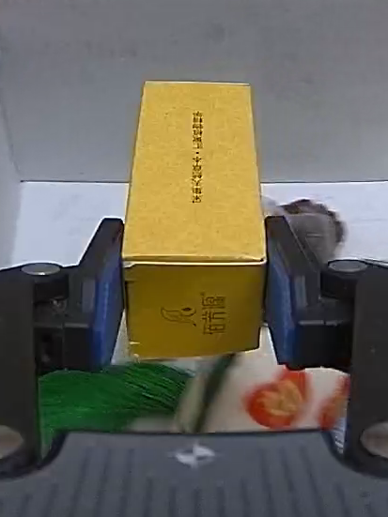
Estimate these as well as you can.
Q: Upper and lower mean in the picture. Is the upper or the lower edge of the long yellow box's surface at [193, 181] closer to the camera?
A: The lower edge
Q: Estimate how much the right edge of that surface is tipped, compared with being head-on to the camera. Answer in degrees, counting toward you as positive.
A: -2
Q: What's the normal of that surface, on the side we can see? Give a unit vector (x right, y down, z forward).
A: [0.02, -0.70, -0.72]
